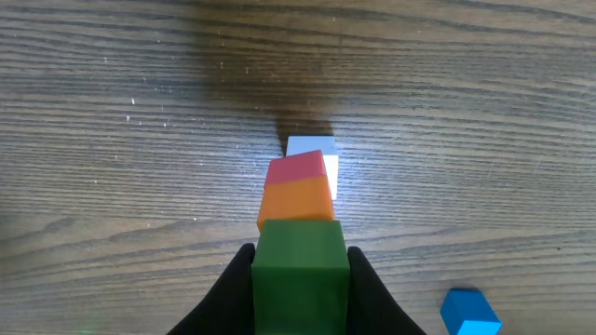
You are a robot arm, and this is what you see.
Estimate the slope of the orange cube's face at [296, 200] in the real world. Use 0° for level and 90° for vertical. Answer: 88°
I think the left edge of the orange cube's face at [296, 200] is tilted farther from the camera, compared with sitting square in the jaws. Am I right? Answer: Yes
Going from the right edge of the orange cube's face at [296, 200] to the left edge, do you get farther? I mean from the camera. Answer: Yes
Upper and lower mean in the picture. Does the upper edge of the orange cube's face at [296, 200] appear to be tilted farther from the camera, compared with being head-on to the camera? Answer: Yes
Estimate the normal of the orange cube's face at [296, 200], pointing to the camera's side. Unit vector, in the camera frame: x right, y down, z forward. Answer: (-0.17, -0.87, -0.46)
